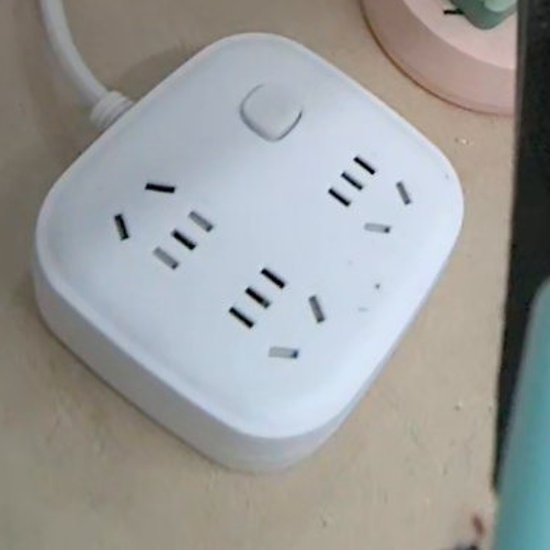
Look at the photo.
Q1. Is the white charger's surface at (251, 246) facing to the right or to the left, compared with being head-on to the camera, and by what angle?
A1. 8 degrees right.

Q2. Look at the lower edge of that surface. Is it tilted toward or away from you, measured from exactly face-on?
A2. Toward.

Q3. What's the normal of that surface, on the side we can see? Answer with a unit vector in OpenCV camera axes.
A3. x=0.15, y=-0.39, z=-0.91

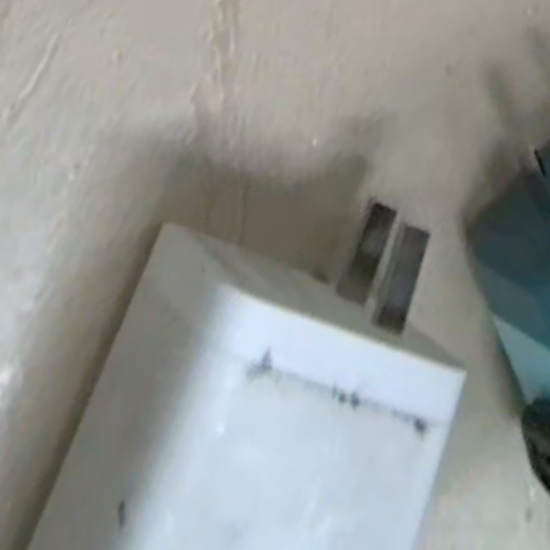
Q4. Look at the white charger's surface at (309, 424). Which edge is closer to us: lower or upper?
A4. Upper.

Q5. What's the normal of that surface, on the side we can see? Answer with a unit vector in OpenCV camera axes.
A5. x=0.44, y=0.33, z=-0.83

